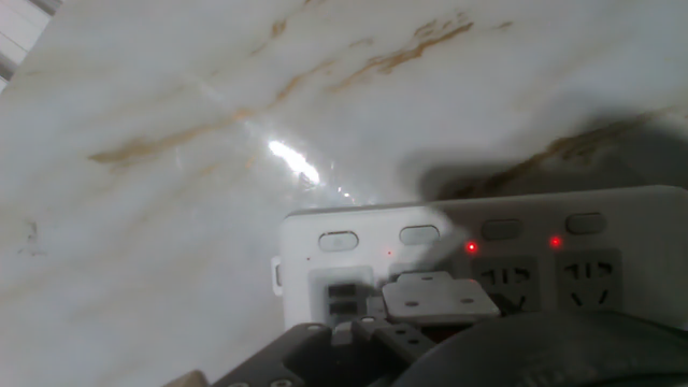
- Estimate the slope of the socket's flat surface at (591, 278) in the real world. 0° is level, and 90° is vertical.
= 1°
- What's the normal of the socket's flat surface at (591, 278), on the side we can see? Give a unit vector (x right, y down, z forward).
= [0.00, 0.01, -1.00]
